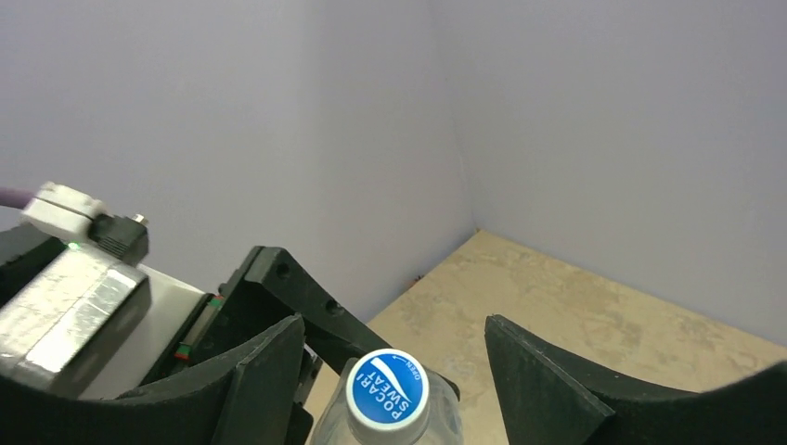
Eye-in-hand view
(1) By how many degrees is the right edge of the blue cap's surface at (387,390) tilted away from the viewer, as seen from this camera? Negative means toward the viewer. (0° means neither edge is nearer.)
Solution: -5
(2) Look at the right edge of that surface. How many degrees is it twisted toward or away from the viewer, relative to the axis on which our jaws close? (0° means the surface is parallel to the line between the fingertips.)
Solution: 4 deg toward
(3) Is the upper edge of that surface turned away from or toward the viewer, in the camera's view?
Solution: away
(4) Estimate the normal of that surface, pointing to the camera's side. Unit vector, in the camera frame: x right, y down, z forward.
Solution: (-0.07, -0.66, -0.75)
